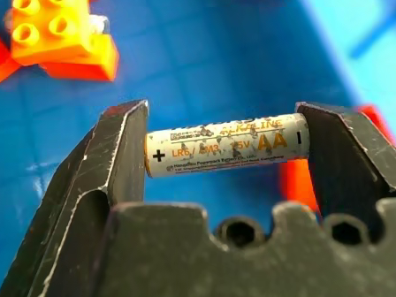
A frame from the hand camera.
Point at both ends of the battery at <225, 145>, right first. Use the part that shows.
<308, 133> and <144, 158>
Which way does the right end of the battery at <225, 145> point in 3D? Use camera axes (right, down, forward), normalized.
x=0.99, y=-0.15, z=-0.04
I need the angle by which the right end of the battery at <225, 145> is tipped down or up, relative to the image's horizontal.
up by 9°
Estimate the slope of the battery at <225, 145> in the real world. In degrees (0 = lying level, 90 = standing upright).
4°
